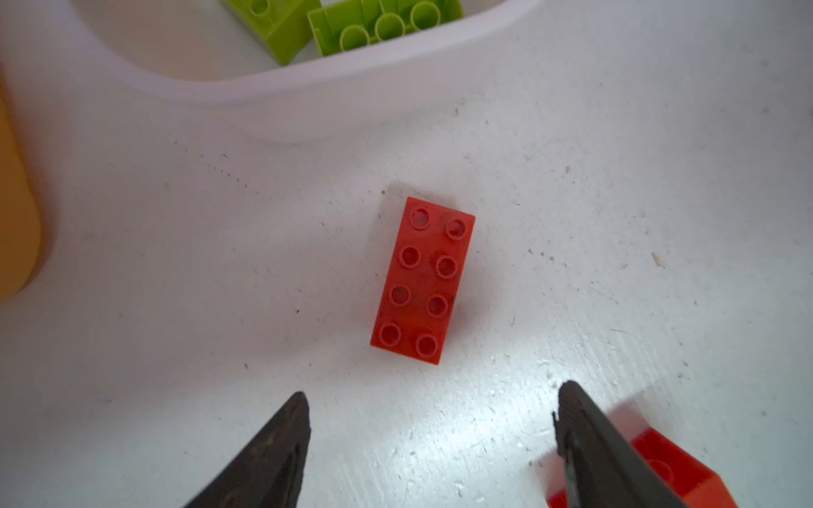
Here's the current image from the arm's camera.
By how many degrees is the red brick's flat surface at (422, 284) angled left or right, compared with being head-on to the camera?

right by 3 degrees

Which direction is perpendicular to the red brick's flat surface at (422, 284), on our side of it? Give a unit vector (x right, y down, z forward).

(0.00, -0.01, -1.00)

